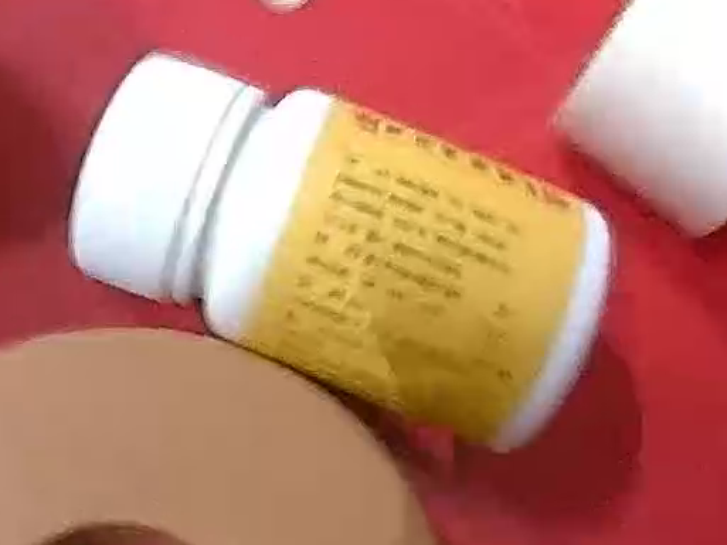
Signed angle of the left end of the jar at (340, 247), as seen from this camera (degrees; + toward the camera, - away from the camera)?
-3

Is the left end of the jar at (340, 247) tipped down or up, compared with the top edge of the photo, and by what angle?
22° up

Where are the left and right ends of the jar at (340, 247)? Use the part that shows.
(87, 152) and (587, 358)

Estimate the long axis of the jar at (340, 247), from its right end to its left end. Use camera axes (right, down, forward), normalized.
[-0.92, -0.38, 0.02]

